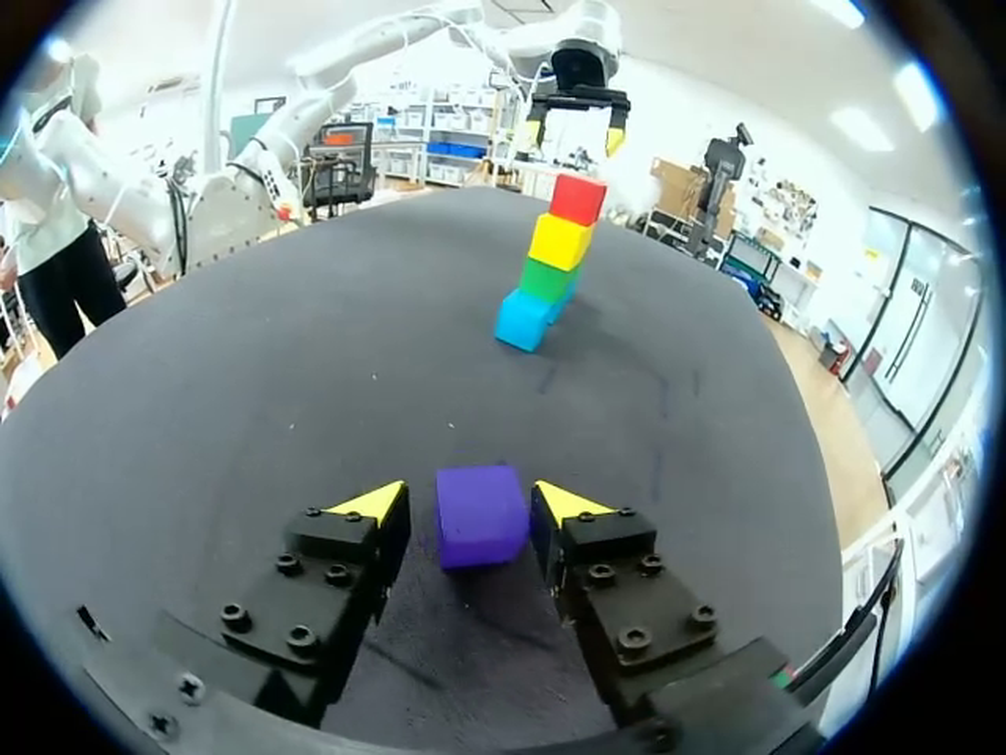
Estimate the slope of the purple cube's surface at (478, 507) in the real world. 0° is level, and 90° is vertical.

3°

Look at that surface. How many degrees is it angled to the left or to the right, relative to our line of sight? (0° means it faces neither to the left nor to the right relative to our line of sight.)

Right by 5°

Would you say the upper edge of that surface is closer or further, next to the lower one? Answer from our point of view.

Further

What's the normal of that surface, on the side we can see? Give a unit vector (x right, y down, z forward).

x=0.13, y=-0.74, z=-0.66

